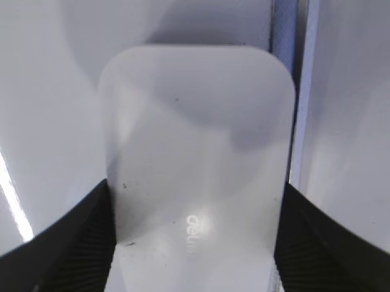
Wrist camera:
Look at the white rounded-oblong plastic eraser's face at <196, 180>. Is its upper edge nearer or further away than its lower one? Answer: Nearer.
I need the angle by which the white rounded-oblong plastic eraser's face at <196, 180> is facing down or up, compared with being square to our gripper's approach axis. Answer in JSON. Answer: {"direction": "up", "degrees": 5}
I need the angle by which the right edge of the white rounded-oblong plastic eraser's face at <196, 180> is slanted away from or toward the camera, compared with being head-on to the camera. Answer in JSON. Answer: {"direction": "toward", "degrees": 1}
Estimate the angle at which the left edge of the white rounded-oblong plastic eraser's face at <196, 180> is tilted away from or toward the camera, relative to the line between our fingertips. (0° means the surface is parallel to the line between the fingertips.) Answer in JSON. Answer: {"direction": "away", "degrees": 2}
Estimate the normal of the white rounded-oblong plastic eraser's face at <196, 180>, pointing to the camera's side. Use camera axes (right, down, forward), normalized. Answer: (-0.02, 0.37, -0.93)
